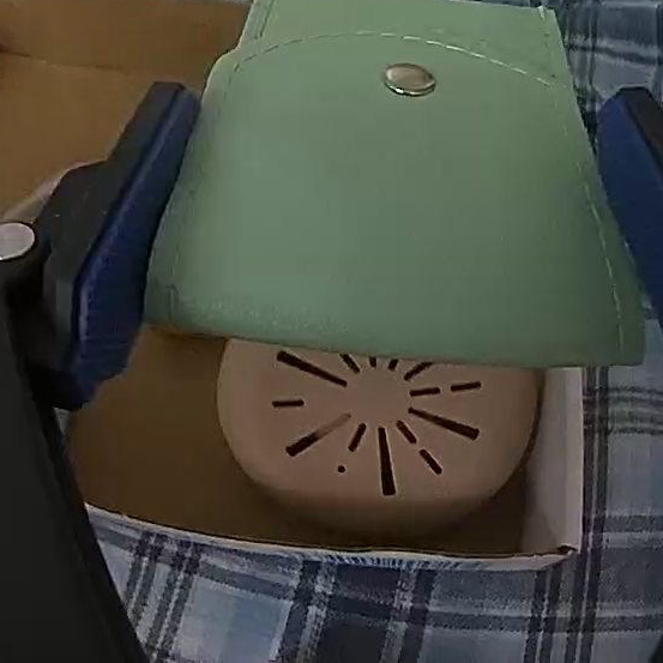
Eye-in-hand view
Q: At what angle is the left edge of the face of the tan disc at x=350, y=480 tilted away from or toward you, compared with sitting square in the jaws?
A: 0 degrees
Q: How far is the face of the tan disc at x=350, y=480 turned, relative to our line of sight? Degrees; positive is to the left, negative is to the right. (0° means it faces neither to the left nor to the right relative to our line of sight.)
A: 3
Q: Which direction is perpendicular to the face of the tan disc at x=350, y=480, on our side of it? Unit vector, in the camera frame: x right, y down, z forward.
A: [-0.07, -0.12, -0.99]
